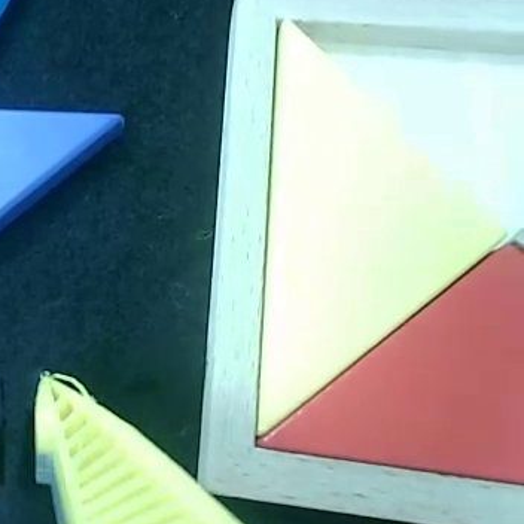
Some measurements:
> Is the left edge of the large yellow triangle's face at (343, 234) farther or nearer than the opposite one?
Nearer
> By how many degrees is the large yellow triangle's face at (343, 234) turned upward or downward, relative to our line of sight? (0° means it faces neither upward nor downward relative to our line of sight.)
Upward by 19 degrees
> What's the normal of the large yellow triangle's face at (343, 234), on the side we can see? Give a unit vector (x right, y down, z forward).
[0.21, -0.28, -0.94]
